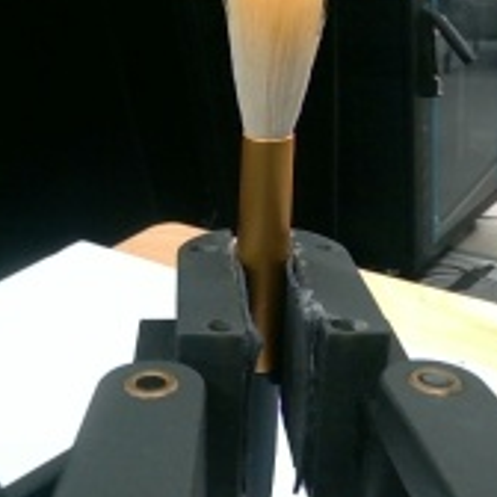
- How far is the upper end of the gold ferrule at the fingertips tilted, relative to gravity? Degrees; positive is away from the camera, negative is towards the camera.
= 15
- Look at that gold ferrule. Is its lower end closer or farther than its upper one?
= farther
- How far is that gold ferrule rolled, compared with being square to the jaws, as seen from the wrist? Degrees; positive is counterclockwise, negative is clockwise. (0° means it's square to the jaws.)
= 2
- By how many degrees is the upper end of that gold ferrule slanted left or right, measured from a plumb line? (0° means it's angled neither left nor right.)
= right by 5 deg
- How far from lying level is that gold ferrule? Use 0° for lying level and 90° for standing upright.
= 74 deg
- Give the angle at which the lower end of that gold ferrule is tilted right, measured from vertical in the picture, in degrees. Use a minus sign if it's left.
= 1
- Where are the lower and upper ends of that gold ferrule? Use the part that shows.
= [267, 371] and [264, 137]
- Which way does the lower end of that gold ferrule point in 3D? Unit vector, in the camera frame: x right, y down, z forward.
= (0.02, 0.99, 0.17)
